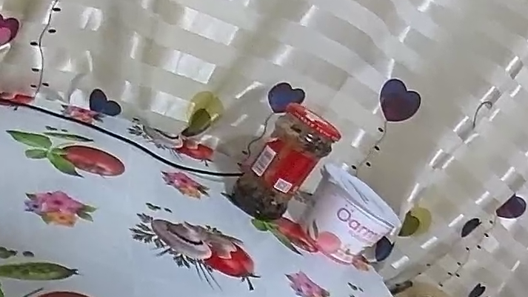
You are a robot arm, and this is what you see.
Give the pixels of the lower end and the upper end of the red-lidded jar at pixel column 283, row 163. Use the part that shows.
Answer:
column 248, row 213 and column 317, row 114
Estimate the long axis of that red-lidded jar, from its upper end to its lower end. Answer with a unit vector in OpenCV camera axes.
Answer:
[-0.52, 0.82, 0.24]
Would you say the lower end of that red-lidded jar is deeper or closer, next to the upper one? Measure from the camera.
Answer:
deeper
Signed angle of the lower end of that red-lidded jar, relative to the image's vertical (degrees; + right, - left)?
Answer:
-35
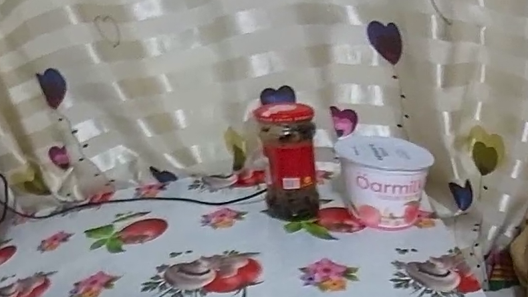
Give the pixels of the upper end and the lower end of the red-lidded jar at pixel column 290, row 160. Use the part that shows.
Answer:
column 286, row 102 and column 293, row 219
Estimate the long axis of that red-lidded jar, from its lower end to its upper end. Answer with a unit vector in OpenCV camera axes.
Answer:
[-0.07, -0.94, -0.34]
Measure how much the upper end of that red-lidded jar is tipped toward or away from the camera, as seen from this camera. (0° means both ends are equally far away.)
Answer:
22 degrees toward
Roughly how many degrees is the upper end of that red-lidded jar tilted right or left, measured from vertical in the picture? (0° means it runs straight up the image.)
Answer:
4 degrees left
